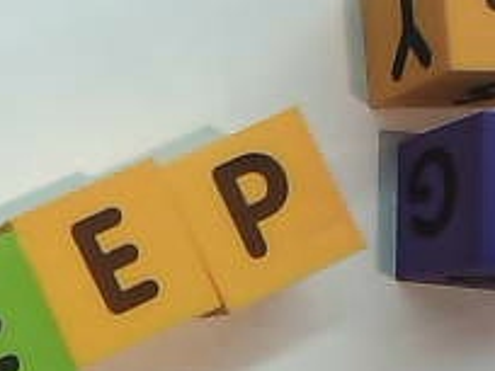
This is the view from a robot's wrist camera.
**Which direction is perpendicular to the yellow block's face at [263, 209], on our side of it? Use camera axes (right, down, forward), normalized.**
[0.38, -0.18, -0.91]

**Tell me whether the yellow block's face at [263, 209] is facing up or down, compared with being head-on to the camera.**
Up

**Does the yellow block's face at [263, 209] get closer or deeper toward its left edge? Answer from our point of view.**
Closer

